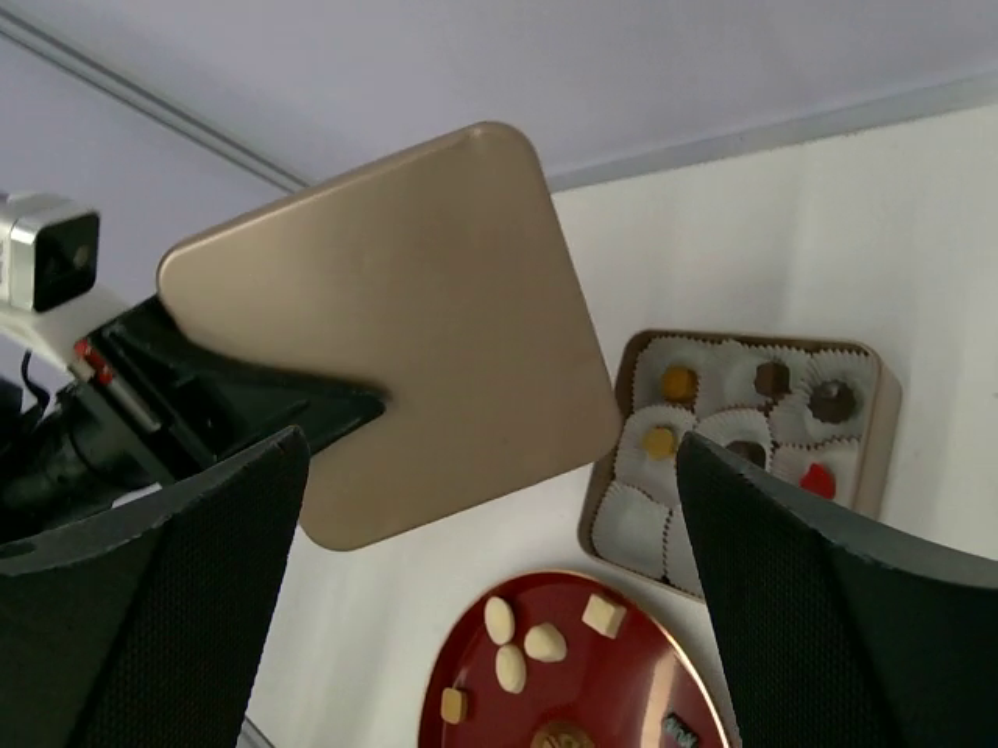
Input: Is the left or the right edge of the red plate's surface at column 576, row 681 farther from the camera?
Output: left
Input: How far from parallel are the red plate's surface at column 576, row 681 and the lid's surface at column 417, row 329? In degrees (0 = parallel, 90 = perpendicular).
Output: 61 degrees
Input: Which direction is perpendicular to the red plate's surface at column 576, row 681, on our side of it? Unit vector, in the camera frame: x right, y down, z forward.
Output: x=-0.67, y=-0.27, z=-0.70
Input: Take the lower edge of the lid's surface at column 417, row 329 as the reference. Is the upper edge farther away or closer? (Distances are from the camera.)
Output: closer
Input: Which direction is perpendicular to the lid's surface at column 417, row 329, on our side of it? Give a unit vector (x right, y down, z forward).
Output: x=0.09, y=0.37, z=-0.92
